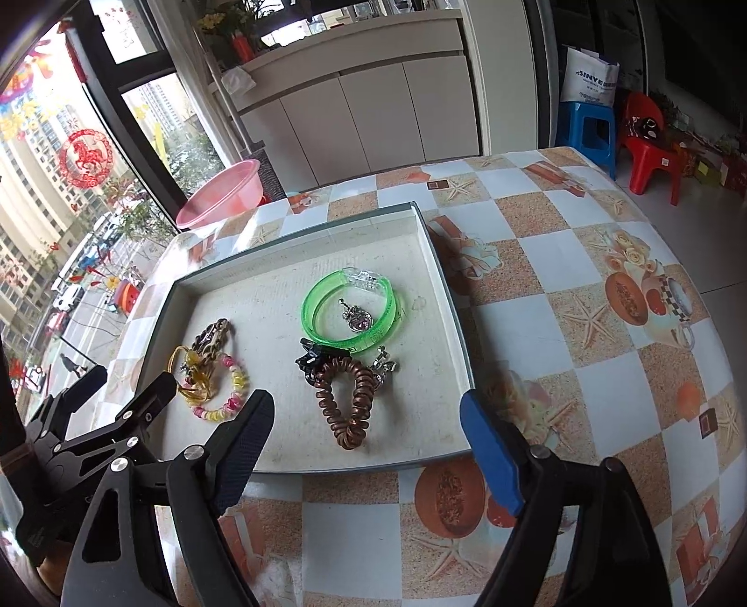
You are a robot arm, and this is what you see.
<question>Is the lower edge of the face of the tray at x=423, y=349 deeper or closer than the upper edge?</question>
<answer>Closer.</answer>
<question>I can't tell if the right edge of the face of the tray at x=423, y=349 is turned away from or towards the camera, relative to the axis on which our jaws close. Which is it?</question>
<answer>Towards.</answer>
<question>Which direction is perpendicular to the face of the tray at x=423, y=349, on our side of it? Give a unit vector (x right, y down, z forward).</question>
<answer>x=-0.23, y=-0.60, z=-0.77</answer>
